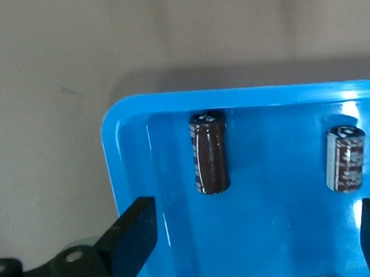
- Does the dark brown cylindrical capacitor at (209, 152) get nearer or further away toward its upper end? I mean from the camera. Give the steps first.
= Ends: upper (205, 111); lower (214, 193)
Axis, lower to upper (right, down, forward): [-0.13, -0.90, -0.42]
Result: nearer
